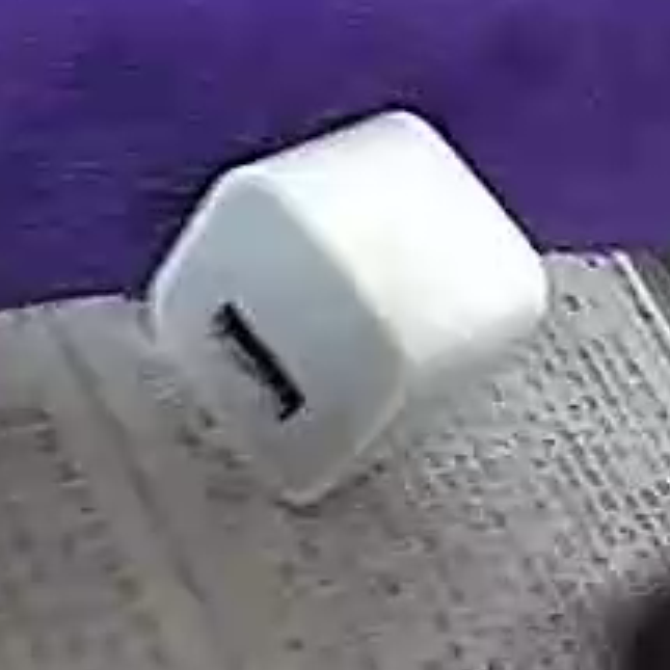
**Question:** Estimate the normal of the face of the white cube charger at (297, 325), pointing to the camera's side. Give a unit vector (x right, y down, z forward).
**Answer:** (-0.56, 0.29, -0.78)

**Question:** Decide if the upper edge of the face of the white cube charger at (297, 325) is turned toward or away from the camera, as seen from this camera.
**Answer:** Toward the camera

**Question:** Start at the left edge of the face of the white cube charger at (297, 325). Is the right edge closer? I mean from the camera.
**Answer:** Yes

